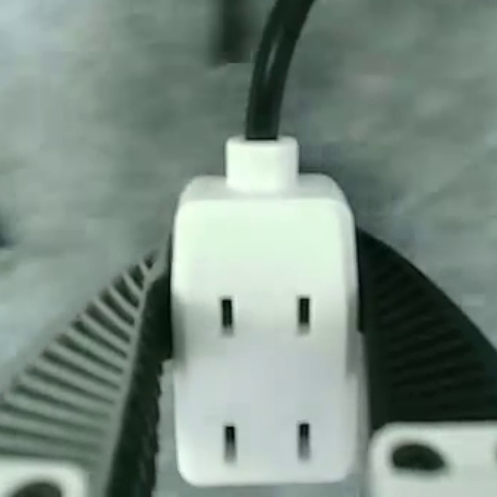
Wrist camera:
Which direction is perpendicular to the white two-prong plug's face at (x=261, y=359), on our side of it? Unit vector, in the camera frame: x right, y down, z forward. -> x=-0.06, y=0.32, z=-0.94
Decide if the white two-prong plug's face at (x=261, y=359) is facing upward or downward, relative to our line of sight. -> Downward.
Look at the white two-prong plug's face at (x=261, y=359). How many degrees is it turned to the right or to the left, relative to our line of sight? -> 3° to the left.
